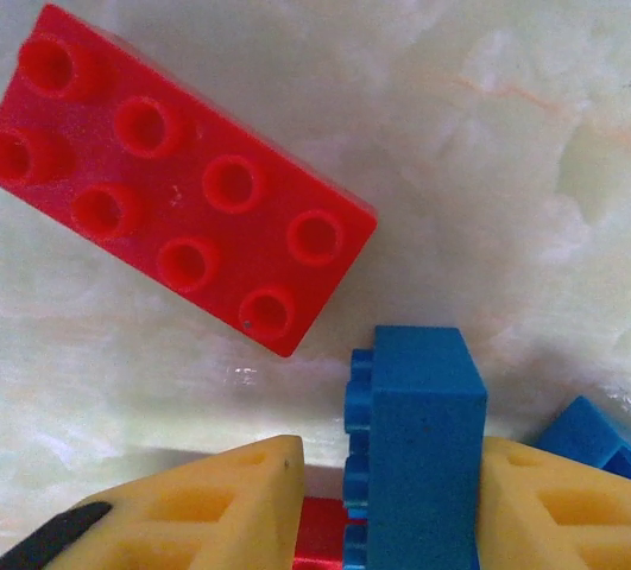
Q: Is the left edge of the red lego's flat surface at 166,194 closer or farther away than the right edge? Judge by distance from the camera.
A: Farther away
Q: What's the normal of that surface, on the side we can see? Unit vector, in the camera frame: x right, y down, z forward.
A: [-0.09, 0.20, -0.97]
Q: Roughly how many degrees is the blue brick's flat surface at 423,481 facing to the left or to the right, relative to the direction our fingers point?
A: To the right by 1°
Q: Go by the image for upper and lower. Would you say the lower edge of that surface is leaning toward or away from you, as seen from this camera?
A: Away from me
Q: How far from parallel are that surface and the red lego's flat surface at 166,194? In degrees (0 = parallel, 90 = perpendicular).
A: 3°
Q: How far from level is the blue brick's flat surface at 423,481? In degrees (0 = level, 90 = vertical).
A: 3°
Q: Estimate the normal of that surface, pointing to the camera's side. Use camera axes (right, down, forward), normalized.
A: [-0.13, 0.19, -0.97]
